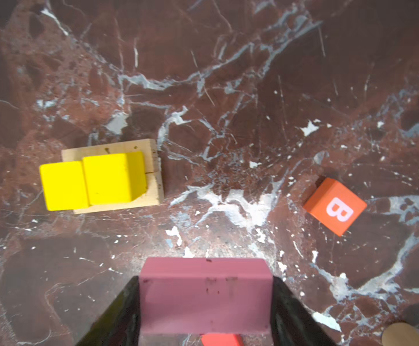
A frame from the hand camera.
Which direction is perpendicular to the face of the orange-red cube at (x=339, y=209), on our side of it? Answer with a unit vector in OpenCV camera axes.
[-0.05, 0.12, -0.99]

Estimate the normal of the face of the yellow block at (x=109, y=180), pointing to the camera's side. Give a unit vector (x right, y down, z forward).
[-0.04, 0.11, -0.99]

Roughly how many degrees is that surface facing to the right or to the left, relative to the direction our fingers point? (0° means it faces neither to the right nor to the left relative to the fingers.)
Left by 5 degrees

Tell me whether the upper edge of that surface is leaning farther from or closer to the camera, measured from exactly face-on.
Closer

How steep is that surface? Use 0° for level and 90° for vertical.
1 degree

